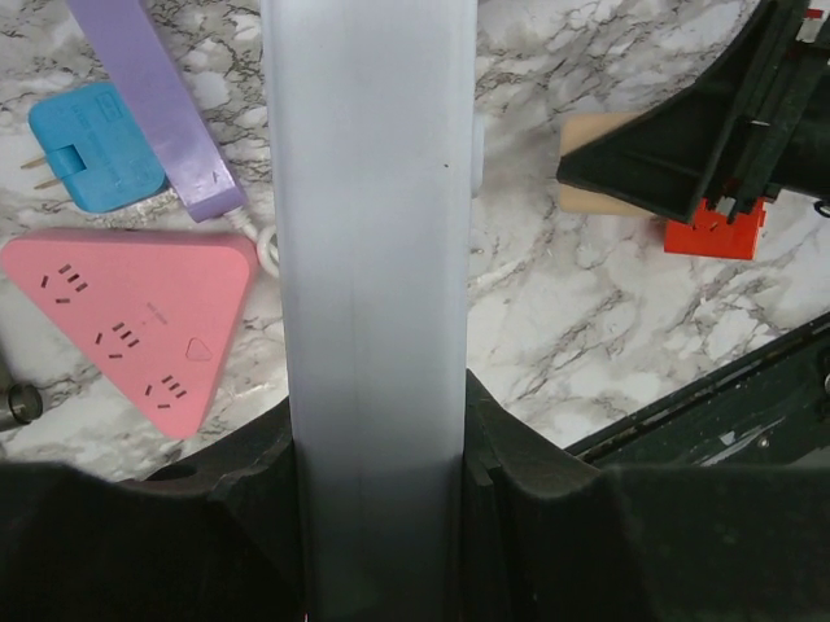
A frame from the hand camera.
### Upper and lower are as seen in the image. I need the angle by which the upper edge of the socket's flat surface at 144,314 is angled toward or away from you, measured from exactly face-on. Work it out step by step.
Normal (right, down, forward): (0.10, 0.33, -0.94)
Result: 21° toward me.

